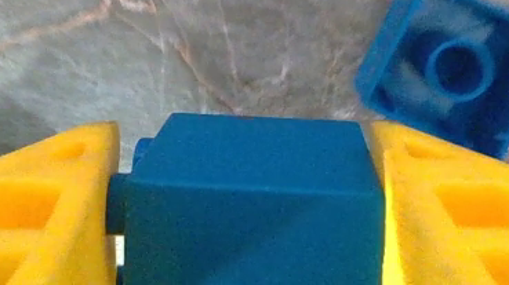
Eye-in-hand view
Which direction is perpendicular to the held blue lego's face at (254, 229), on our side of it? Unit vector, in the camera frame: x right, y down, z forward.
(-0.02, 0.33, -0.94)
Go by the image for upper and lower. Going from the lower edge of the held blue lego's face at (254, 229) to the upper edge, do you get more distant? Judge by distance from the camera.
nope
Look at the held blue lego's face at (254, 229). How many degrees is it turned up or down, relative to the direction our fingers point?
up by 26°
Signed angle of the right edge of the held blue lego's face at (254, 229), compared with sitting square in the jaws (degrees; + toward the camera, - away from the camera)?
1
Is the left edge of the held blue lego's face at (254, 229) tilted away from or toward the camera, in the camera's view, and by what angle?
away by 1°
